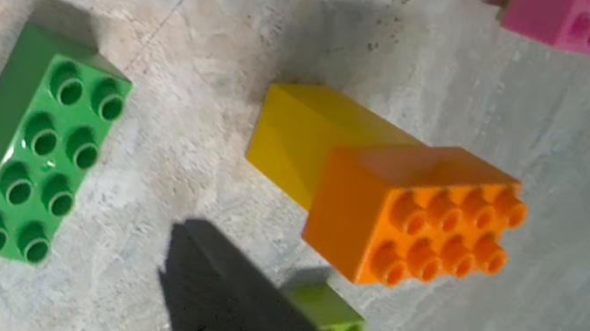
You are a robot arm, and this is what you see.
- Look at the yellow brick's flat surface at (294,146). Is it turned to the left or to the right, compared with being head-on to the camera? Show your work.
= Normal (right, down, forward): x=-0.56, y=0.12, z=-0.82
Result: left
